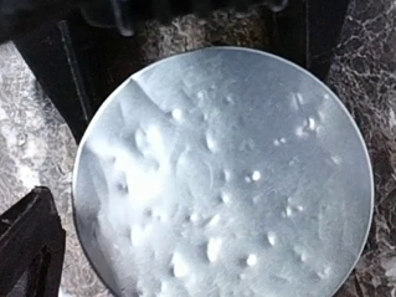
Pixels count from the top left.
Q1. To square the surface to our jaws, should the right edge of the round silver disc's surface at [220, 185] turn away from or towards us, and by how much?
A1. Turn it 5° towards us.

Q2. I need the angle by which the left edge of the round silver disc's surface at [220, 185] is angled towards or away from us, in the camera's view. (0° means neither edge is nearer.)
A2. 4° towards us.

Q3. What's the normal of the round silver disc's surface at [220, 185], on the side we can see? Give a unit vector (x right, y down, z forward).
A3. (0.01, -0.10, -1.00)

